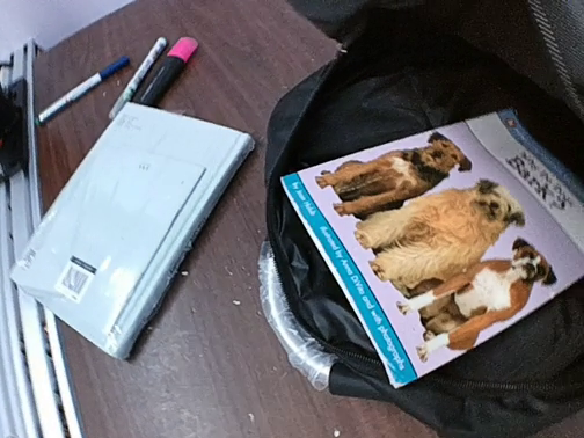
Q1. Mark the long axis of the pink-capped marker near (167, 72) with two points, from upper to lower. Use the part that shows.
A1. (192, 38) and (144, 107)

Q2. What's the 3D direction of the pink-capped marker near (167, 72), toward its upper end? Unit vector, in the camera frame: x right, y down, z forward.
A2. (0.39, -0.86, 0.34)

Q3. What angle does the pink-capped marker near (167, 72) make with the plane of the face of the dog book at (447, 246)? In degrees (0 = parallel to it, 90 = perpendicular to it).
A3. 16°

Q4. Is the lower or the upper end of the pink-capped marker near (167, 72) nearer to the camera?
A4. the lower end

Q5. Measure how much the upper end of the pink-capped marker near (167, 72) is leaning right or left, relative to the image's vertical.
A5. right by 35°

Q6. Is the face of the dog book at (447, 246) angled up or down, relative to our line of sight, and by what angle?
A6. up by 38°

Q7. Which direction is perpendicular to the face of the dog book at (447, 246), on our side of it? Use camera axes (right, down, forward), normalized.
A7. (-0.02, -0.64, -0.77)

